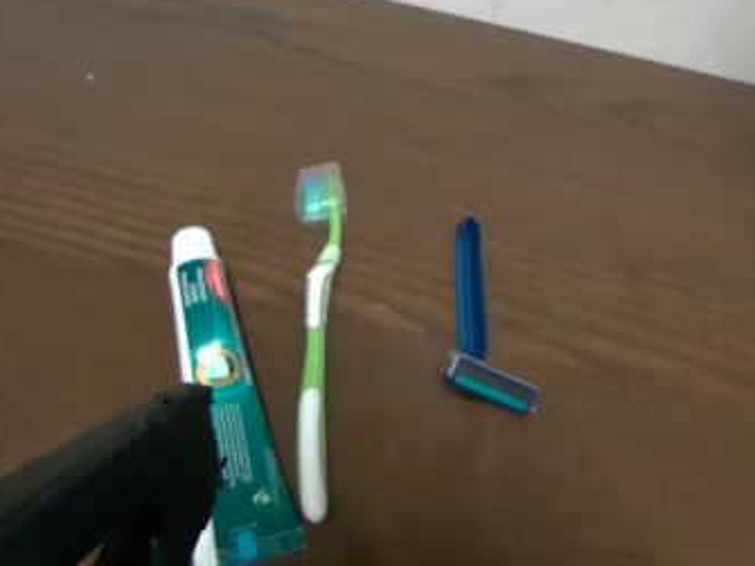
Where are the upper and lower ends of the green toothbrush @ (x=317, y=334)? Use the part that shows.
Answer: (x=329, y=163) and (x=306, y=523)
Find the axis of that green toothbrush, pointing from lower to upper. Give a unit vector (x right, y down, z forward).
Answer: x=-0.03, y=-0.69, z=0.72
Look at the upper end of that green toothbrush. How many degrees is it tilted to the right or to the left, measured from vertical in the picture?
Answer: 4 deg to the right
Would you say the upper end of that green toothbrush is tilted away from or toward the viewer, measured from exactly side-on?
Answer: Away from the viewer
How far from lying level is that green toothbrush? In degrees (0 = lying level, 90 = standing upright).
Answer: 0 deg
